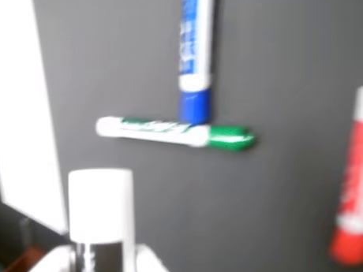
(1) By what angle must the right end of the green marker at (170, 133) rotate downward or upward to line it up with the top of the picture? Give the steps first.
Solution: Ends: right (256, 142); left (95, 125)
Result: turn it up by 6°
